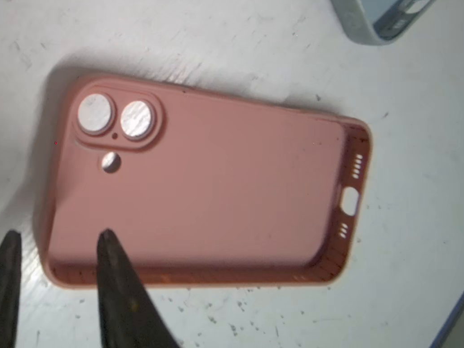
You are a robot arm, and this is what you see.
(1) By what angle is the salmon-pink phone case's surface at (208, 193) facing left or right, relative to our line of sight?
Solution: right by 41°
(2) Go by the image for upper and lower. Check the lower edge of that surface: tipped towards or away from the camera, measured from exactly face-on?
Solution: away from the camera
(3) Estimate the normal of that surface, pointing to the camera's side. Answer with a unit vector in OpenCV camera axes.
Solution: [0.65, 0.34, -0.68]
